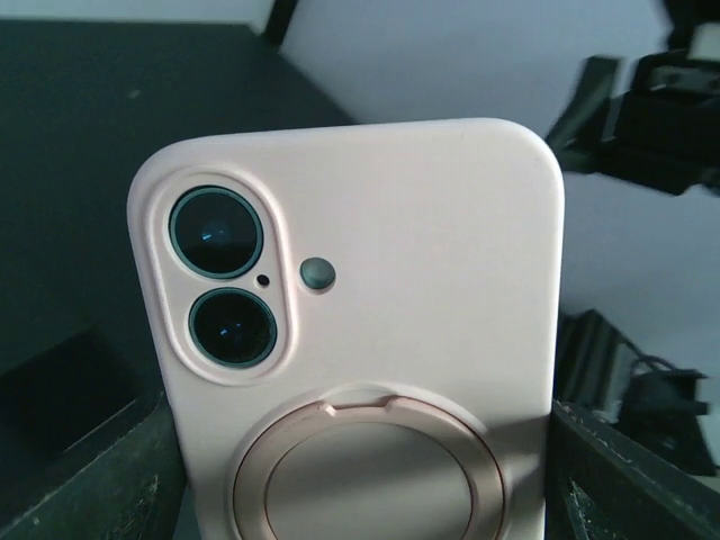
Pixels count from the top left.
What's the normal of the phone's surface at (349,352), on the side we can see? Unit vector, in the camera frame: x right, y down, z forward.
[0.02, 0.21, -0.98]
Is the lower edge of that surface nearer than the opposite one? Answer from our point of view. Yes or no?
no
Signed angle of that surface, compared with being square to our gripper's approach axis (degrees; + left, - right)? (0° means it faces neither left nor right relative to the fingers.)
-2
